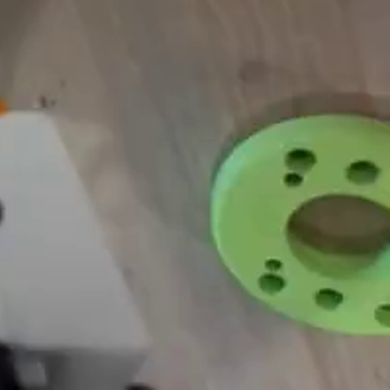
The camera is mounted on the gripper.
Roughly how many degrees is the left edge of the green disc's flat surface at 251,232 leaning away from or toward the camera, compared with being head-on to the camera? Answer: 1 deg away
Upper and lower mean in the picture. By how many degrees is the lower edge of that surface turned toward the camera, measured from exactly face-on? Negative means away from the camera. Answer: -30
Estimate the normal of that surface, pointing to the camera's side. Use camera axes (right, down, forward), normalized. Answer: (-0.06, 0.47, -0.88)
